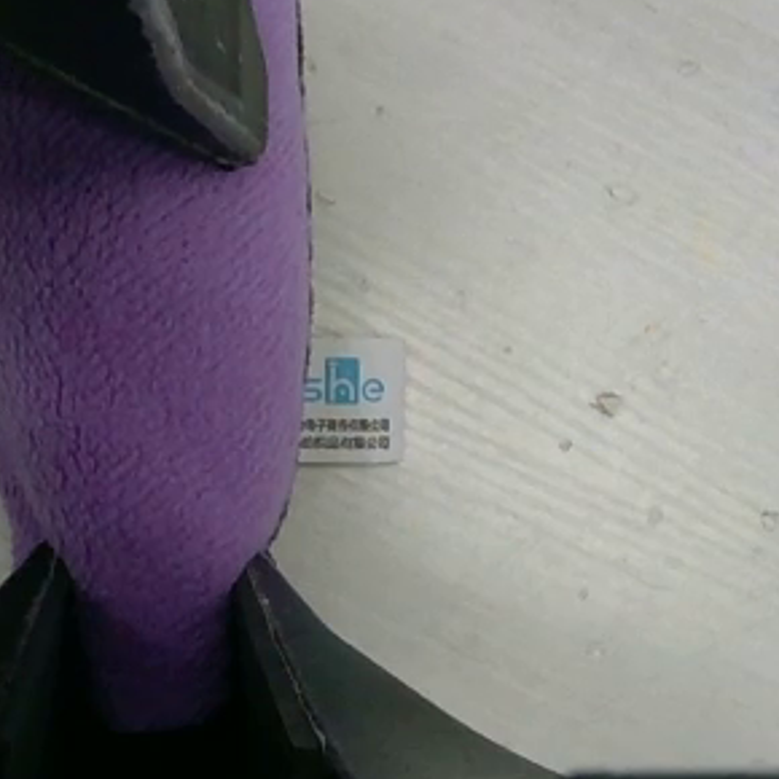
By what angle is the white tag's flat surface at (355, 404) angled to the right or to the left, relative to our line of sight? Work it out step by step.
Normal (right, down, forward): (0.16, -0.14, -0.98)
Result: right by 8 degrees
